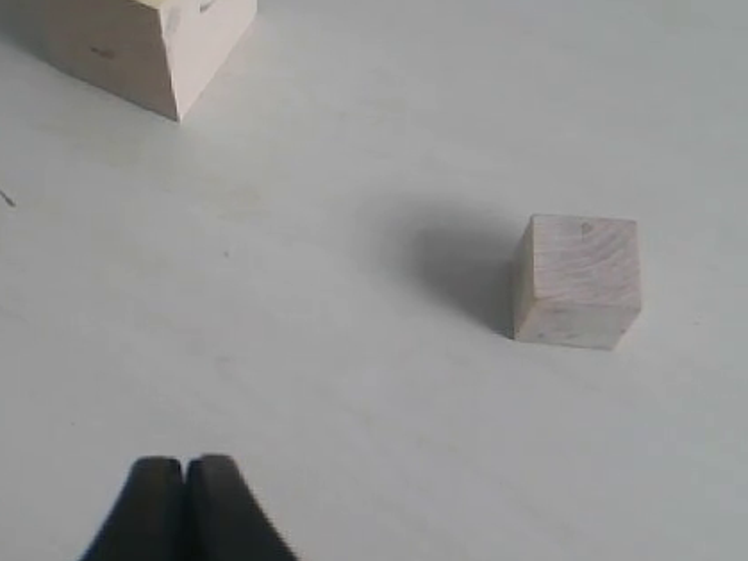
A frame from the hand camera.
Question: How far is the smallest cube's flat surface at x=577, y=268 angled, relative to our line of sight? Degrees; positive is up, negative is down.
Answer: 29

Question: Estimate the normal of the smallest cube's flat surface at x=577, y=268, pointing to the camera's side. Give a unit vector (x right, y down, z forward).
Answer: (0.07, -0.45, -0.89)

